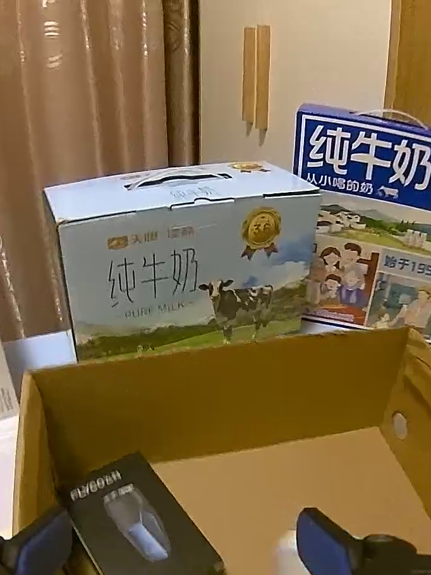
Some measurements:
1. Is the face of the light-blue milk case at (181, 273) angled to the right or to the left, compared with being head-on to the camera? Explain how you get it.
Normal (right, down, forward): (0.41, 0.45, -0.79)
Result: right
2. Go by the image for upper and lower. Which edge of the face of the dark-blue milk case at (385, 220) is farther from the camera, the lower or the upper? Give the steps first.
Normal (right, down, forward): (-0.23, 0.46, -0.86)
Result: lower
